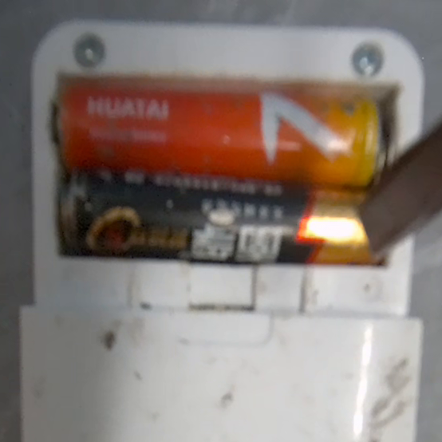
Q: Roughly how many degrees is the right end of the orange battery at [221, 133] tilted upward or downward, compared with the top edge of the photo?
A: 4 deg downward.
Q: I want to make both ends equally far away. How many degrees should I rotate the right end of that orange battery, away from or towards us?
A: Turn it 1 deg towards us.
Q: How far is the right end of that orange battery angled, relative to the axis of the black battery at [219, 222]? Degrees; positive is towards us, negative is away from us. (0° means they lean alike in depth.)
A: 0
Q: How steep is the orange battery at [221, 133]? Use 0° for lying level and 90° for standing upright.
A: 8 deg.
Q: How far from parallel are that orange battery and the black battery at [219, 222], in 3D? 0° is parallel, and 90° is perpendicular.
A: 1 deg.
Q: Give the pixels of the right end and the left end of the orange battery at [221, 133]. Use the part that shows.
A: [387, 146] and [55, 121]
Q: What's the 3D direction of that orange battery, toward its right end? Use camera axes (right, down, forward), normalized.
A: x=1.00, y=0.07, z=0.02
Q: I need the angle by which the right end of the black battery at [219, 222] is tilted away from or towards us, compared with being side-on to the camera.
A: 1 deg away from us.
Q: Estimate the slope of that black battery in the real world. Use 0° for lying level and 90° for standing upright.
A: 8 deg.
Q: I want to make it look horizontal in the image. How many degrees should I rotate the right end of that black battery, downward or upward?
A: Turn it 3 deg upward.
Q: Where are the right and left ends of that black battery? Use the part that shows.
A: [378, 231] and [59, 213]
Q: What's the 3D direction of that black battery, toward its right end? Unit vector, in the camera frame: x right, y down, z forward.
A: x=1.00, y=0.05, z=0.02
